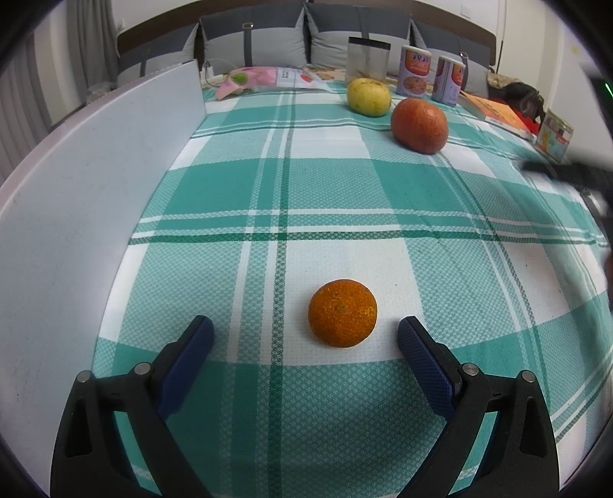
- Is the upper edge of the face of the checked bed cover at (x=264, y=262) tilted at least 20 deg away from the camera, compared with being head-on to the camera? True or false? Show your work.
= Normal (right, down, forward): (-0.01, -0.62, -0.79)
Result: true
